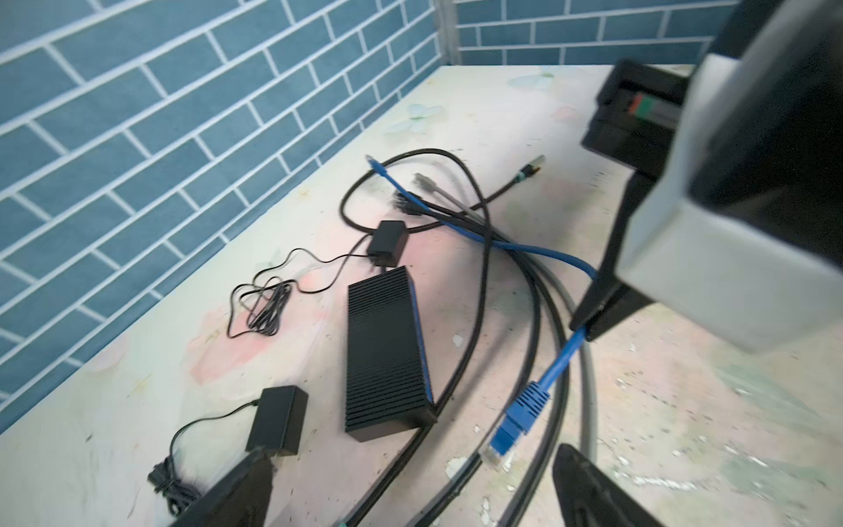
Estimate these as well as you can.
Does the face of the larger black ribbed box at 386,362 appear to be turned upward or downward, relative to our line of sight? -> upward
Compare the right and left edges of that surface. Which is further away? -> the left edge
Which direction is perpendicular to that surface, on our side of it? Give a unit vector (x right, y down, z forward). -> x=-0.31, y=-0.66, z=-0.69
